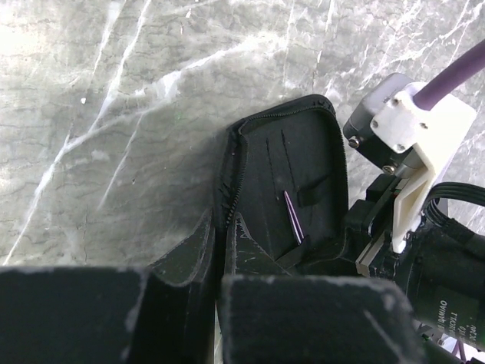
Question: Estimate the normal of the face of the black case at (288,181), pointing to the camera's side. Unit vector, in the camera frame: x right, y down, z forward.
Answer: (0.55, 0.21, -0.81)

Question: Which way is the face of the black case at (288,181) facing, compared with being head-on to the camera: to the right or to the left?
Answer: Right

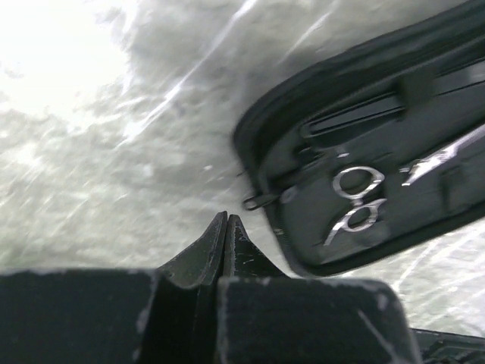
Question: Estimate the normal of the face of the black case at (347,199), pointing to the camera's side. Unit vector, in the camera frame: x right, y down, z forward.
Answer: (0.19, 0.58, -0.79)

